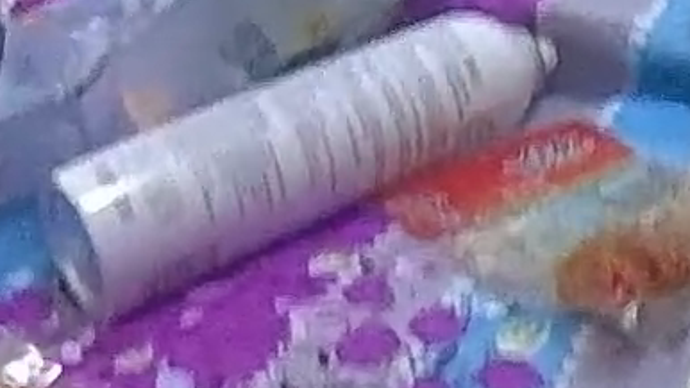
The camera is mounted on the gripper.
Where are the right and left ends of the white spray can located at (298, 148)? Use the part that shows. (548, 42) and (55, 268)
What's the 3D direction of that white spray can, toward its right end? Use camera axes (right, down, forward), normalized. [0.80, -0.37, 0.47]
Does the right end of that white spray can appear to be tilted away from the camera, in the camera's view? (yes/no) Yes
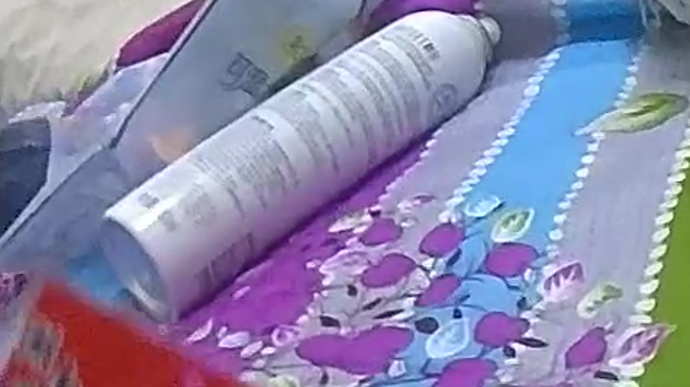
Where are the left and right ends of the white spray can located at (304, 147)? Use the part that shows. (123, 286) and (495, 22)
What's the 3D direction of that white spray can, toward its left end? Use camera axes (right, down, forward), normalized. [-0.71, 0.52, -0.47]
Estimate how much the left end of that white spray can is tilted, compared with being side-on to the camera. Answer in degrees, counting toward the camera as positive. 29
